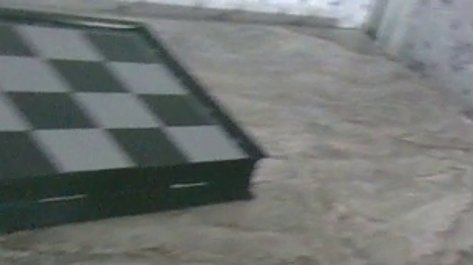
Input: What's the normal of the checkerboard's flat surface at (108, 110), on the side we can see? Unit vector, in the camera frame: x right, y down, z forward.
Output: x=0.24, y=-0.83, z=-0.51
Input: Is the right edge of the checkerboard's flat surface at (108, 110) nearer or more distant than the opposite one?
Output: More distant
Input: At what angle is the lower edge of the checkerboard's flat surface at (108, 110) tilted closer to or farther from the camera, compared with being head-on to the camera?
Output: Closer by 58 degrees
